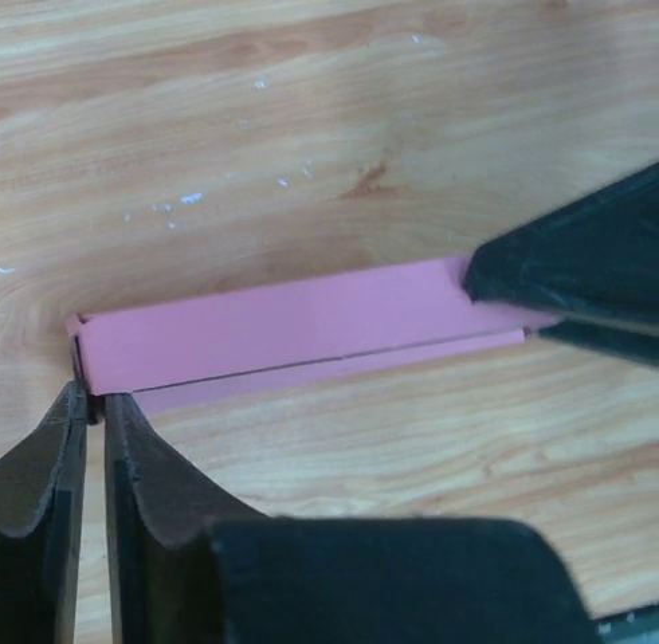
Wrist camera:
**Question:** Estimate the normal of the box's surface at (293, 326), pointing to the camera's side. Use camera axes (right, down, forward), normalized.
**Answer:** x=0.40, y=-0.17, z=-0.90

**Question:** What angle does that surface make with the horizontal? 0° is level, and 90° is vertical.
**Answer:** 11°

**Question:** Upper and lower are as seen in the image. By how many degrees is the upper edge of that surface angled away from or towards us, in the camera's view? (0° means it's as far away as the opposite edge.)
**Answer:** Away by 10°

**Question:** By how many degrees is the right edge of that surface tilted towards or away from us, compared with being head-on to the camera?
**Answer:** Away by 20°

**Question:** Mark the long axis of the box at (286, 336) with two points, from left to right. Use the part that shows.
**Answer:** (74, 375) and (549, 286)

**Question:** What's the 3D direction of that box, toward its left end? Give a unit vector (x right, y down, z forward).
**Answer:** x=-0.89, y=0.18, z=-0.42

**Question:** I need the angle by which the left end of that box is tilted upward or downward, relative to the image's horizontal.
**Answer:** Down by 11°

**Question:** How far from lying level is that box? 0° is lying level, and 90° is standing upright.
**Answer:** 1°

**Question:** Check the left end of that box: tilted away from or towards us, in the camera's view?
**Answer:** Towards

